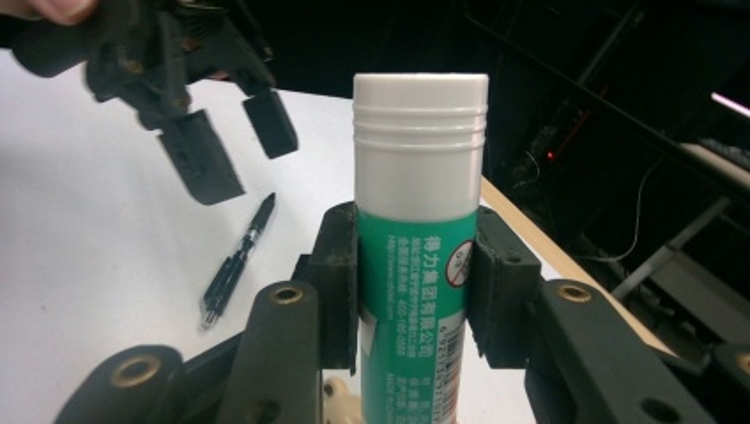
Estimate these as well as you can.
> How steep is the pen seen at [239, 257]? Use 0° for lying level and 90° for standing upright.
1 degree
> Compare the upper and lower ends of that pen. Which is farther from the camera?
Upper
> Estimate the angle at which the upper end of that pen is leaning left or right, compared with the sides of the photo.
Right by 30 degrees
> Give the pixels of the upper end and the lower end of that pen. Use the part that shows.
[275, 194] and [200, 326]
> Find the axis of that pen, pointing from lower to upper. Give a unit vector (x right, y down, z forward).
(0.10, -0.58, 0.81)
